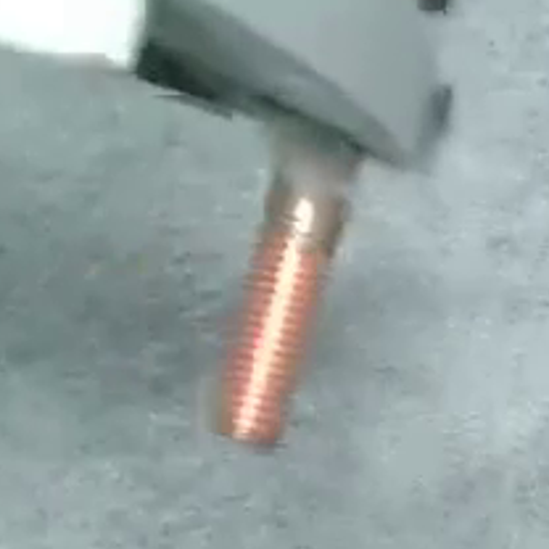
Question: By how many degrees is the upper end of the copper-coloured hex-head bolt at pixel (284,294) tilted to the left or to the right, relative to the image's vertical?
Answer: right by 16°

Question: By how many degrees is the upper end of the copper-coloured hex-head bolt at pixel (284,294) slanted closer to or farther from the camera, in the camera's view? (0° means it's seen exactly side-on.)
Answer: farther by 1°

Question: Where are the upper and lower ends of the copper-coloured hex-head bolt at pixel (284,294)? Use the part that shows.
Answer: (326,143) and (243,441)

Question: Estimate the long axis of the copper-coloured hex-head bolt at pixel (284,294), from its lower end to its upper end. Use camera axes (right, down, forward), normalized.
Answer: x=0.29, y=-0.96, z=0.02

